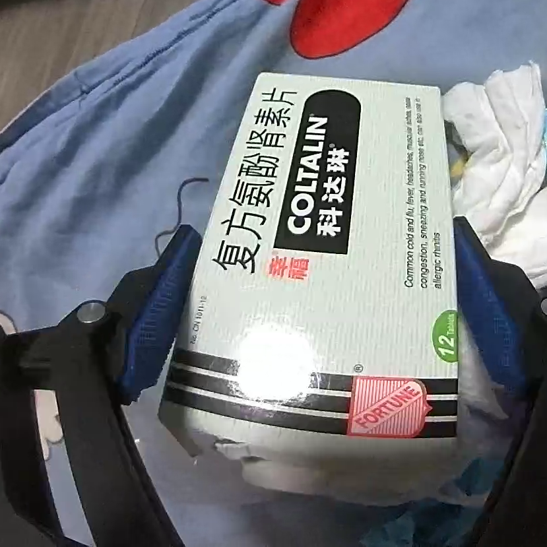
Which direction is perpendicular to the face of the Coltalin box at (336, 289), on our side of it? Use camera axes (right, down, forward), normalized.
x=-0.15, y=-0.41, z=-0.90
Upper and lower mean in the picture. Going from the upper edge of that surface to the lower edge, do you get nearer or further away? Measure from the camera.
nearer
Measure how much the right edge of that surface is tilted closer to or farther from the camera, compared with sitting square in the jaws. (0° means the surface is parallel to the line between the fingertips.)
3 degrees closer to the camera
